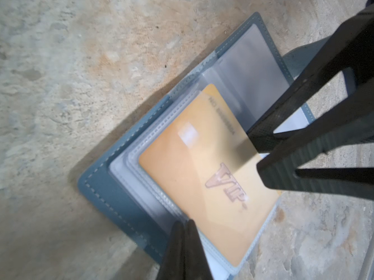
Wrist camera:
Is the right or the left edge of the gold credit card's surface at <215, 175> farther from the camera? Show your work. Normal (right, down, forward): [0.41, 0.04, -0.91]
Result: Right.
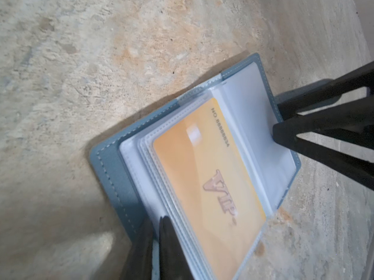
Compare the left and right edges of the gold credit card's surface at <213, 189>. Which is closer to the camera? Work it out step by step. Normal (right, down, forward): [0.66, -0.07, -0.75]
Result: Left.
